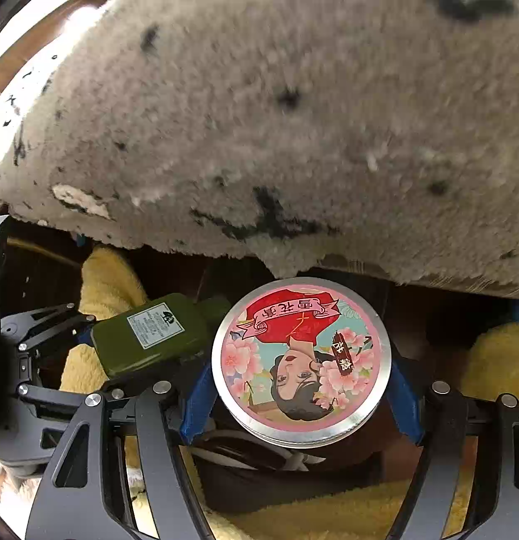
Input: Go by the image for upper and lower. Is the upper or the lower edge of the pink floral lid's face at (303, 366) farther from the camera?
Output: Upper.
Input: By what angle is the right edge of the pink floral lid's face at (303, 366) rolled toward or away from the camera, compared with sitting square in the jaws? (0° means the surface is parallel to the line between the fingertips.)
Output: 4 degrees toward.
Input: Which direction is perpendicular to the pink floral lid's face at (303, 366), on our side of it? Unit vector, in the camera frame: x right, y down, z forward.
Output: (-0.18, -0.62, -0.76)
